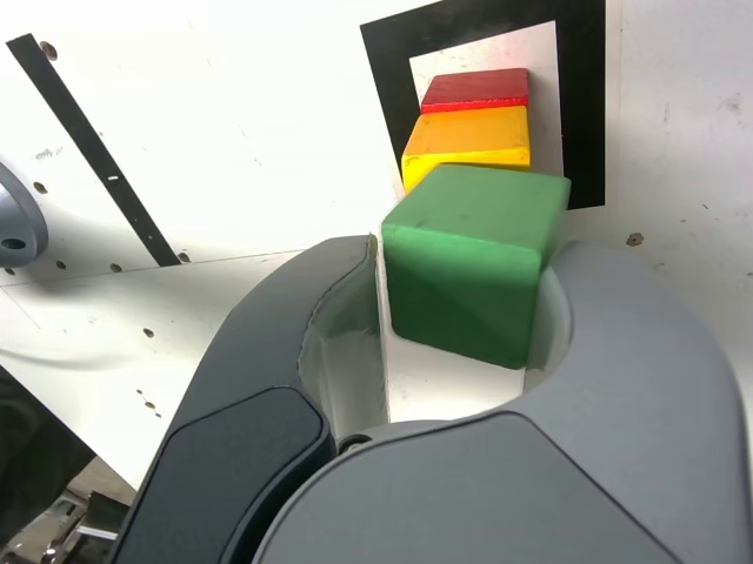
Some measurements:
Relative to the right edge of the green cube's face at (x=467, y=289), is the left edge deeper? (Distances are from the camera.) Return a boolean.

True

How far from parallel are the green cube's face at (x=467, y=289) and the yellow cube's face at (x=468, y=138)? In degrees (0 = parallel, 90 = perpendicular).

80 deg.

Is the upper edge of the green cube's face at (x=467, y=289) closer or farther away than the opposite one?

Closer.

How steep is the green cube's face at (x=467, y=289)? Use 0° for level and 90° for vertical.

16 deg.

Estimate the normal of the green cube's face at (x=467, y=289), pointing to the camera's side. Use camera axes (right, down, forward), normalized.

(-0.45, 0.48, -0.76)

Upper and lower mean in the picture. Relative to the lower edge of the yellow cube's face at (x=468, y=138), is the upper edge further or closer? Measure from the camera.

Further.

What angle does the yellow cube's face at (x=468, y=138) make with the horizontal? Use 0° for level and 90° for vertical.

89 deg.

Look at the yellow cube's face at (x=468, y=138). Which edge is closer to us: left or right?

The right edge.

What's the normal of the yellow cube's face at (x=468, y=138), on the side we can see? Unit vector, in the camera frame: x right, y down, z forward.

(-0.17, -0.77, -0.61)

